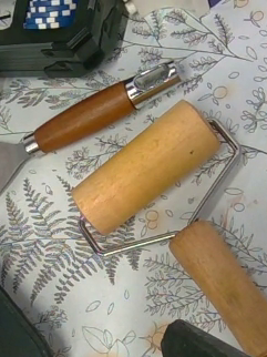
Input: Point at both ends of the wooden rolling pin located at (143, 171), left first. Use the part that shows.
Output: (84, 217) and (207, 122)
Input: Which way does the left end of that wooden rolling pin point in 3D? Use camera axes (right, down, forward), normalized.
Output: (-0.79, 0.61, 0.04)
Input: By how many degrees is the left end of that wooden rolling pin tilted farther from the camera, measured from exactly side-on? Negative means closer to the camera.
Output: 1
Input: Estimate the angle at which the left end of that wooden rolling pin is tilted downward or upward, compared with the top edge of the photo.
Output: down by 37°
